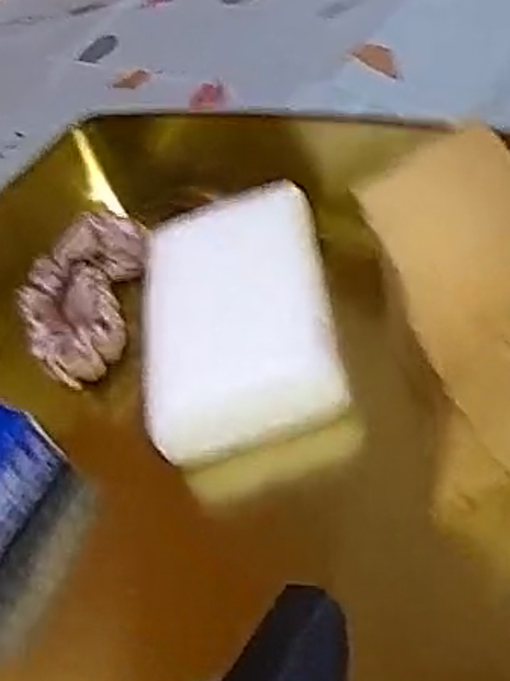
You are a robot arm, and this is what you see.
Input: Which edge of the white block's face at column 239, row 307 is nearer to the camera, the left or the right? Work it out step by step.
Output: Normal (right, down, forward): [-0.36, -0.66, -0.66]
Result: Right
